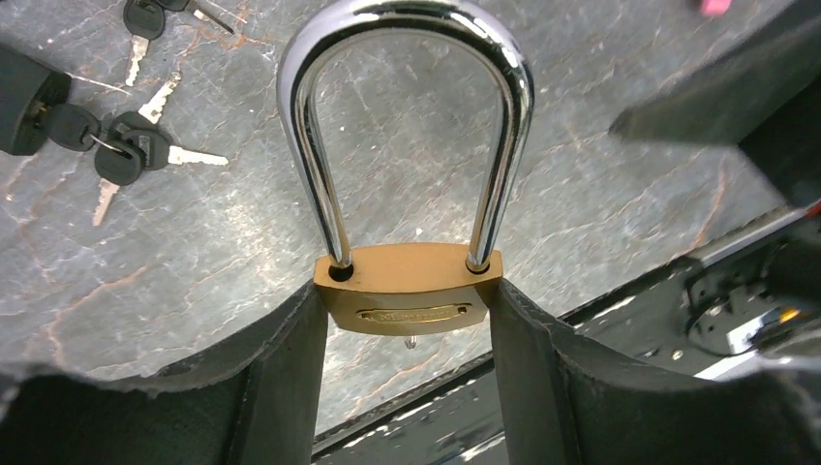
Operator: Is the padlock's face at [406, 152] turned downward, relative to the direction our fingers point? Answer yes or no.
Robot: no
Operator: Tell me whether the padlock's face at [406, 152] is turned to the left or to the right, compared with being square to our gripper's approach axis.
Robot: to the right
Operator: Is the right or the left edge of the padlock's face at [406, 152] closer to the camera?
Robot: the left edge
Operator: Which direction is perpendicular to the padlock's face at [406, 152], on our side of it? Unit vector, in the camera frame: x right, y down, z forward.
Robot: (0.19, 0.19, -0.96)
